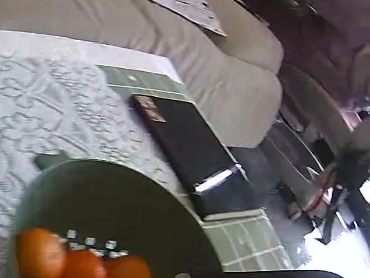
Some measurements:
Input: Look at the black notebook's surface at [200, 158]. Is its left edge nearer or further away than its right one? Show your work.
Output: Normal (right, down, forward): [0.56, -0.69, -0.46]
Result: Nearer.
